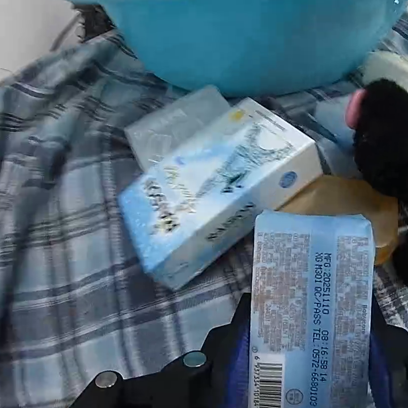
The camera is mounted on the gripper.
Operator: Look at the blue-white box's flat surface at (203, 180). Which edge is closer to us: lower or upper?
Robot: Lower.
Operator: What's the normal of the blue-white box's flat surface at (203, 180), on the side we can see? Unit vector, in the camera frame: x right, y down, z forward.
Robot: x=-0.43, y=-0.55, z=-0.71
